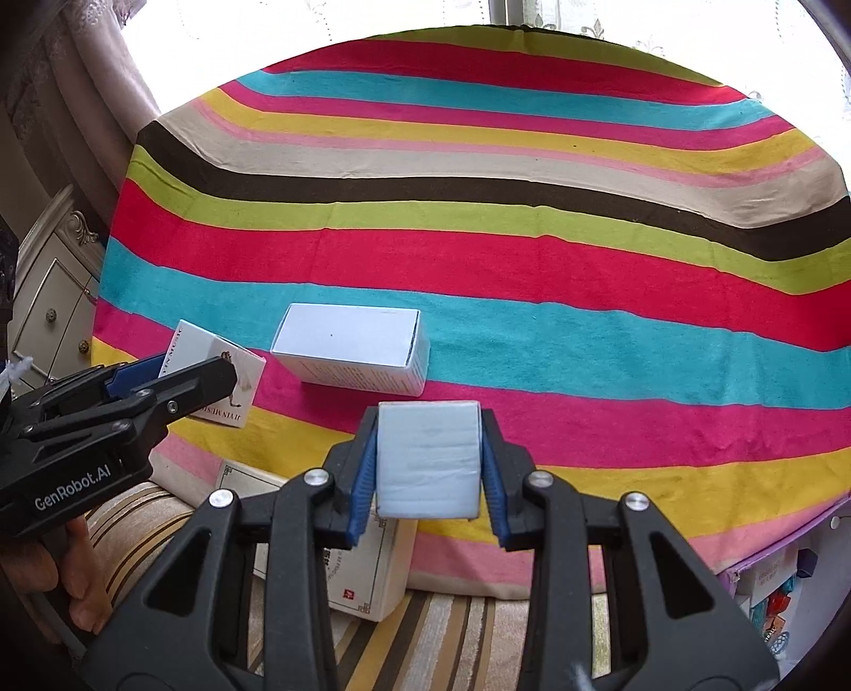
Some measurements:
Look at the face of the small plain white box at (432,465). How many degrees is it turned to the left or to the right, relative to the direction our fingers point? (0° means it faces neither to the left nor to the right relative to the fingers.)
left by 9°

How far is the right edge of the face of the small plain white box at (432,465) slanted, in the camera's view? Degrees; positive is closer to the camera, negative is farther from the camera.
7

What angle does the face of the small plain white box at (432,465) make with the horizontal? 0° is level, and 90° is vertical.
9°

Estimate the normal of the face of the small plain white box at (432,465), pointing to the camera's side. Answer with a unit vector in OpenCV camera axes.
(-0.13, -0.34, -0.93)

